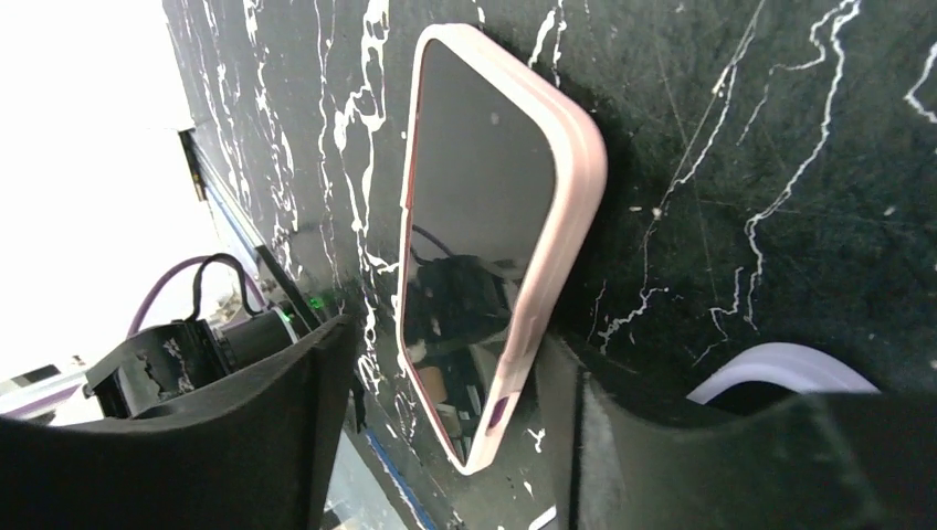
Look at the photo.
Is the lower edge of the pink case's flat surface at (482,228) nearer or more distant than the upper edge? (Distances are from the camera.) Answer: more distant
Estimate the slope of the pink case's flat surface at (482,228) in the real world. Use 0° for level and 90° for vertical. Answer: 9 degrees
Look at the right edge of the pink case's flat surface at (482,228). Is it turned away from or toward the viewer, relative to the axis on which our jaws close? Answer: toward the viewer
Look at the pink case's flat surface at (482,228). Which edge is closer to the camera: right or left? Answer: the right edge
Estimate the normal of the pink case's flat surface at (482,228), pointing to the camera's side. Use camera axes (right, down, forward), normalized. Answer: (-0.86, 0.24, -0.45)
